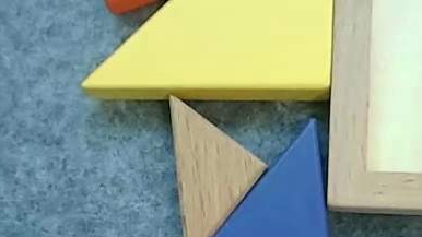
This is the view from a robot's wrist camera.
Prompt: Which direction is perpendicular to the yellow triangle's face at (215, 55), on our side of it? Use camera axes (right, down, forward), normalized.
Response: [-0.24, -0.35, -0.91]

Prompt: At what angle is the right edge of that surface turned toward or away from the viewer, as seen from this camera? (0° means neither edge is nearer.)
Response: toward by 14°

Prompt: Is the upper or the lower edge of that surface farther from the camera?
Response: upper

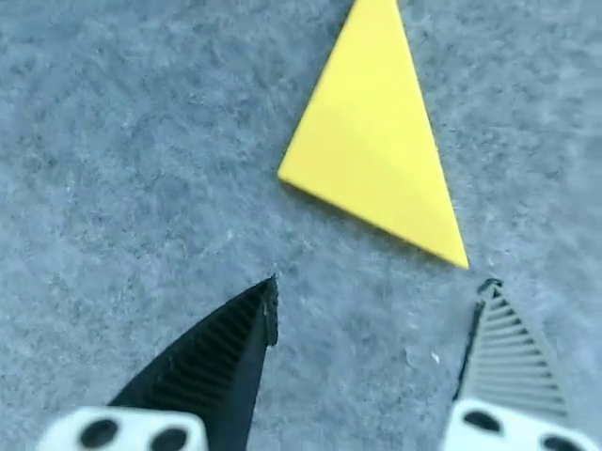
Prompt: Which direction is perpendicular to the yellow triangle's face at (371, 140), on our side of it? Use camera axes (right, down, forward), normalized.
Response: [-0.11, 0.24, -0.97]

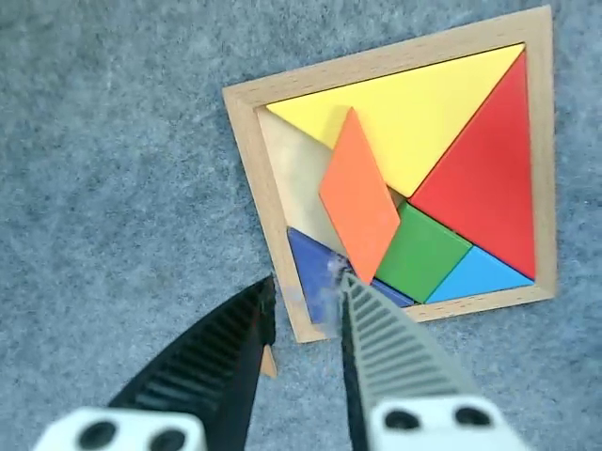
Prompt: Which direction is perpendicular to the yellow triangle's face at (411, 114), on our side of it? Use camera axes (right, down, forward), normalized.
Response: [-0.03, 0.36, -0.93]

